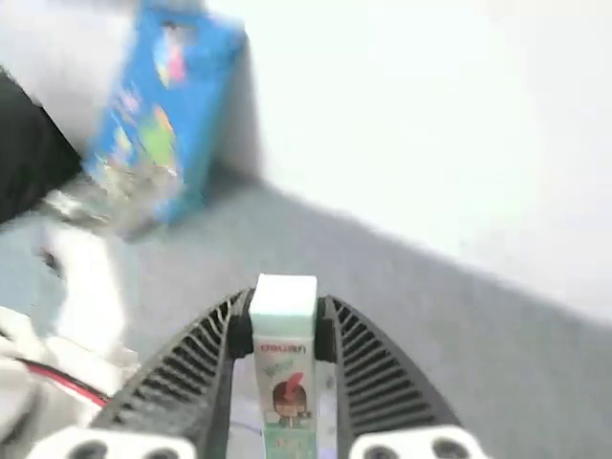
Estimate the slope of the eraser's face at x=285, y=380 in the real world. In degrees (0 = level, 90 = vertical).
81 deg
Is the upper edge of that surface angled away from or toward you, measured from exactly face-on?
Toward
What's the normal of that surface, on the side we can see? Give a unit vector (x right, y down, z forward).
[-0.06, 0.49, -0.87]
